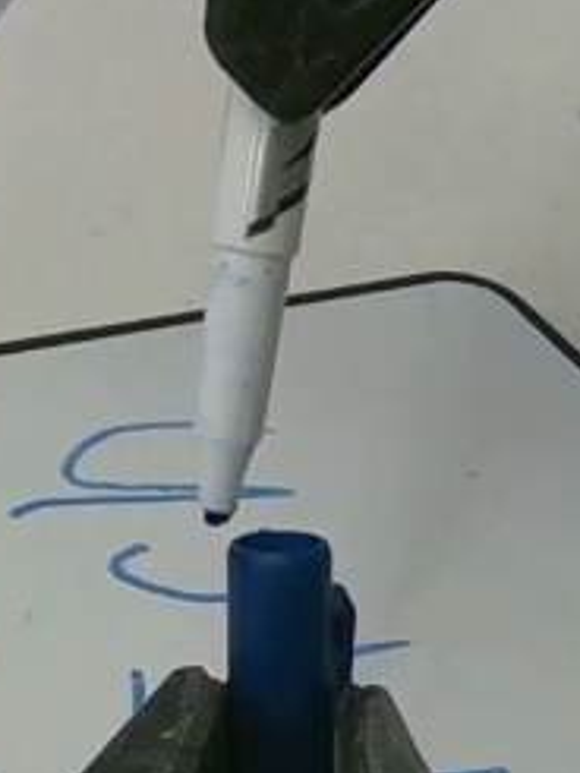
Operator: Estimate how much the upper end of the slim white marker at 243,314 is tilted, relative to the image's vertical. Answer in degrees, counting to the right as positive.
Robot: 9
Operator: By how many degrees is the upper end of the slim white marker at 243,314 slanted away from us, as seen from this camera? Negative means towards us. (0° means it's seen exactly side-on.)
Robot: -13
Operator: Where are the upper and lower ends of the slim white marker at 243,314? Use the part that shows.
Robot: 277,93 and 211,524
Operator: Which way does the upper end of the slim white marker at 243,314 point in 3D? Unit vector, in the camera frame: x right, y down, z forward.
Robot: x=0.16, y=-0.95, z=-0.26
